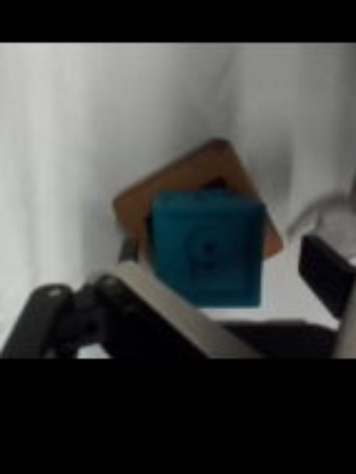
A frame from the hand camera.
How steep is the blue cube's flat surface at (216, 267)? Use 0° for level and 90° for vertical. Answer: 3 degrees
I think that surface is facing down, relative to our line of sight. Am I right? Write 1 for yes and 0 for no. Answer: 1
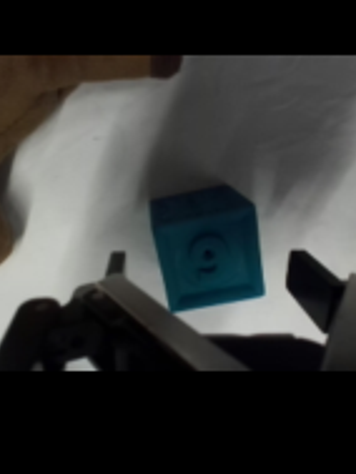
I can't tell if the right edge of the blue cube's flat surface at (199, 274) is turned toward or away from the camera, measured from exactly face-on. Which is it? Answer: away
